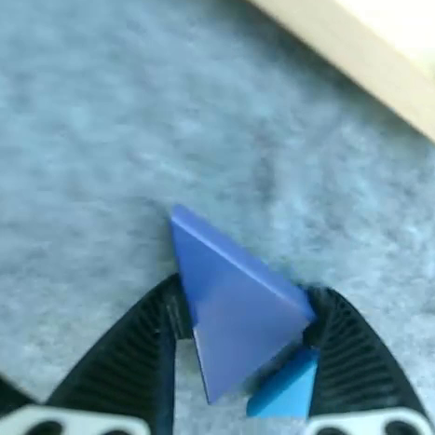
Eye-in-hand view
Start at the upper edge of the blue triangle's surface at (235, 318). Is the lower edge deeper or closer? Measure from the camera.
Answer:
Deeper.
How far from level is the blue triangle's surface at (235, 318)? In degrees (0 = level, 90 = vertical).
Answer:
4 degrees.
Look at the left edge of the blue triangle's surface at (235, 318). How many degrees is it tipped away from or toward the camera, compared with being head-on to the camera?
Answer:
9 degrees away.
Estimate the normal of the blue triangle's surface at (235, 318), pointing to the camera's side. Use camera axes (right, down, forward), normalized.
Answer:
x=-0.16, y=0.42, z=-0.89
